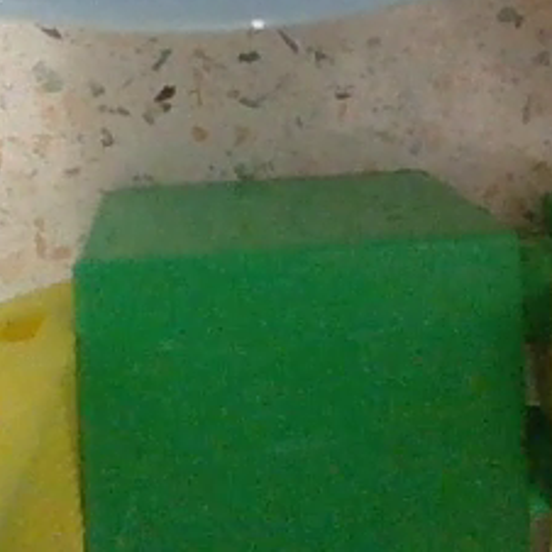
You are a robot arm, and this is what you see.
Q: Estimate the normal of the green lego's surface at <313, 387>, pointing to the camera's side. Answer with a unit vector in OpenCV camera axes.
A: (0.04, 0.26, -0.97)
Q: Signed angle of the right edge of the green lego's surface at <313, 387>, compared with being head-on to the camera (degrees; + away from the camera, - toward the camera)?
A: 4
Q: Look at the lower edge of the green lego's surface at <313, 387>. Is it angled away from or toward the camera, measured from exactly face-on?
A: away from the camera
